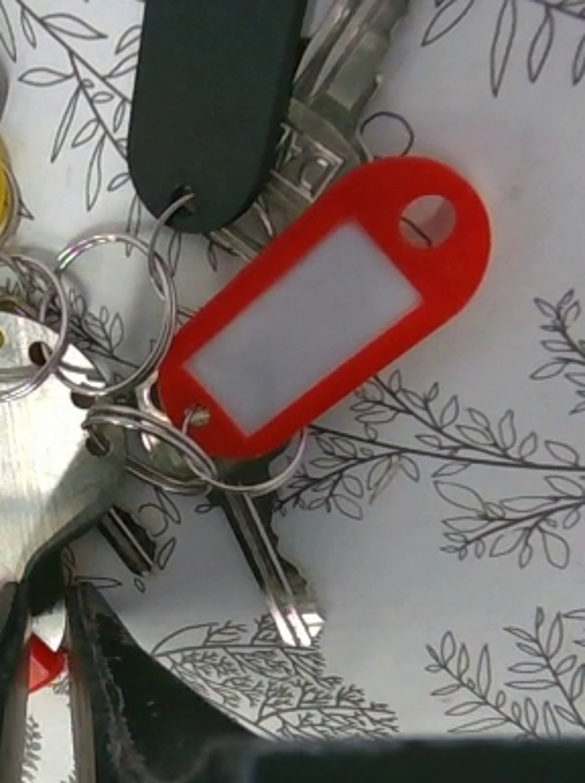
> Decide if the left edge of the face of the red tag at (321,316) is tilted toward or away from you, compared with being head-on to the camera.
away from me
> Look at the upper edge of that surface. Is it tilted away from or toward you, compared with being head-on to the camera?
toward me
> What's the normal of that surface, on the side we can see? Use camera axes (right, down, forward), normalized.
x=-0.18, y=0.32, z=-0.93
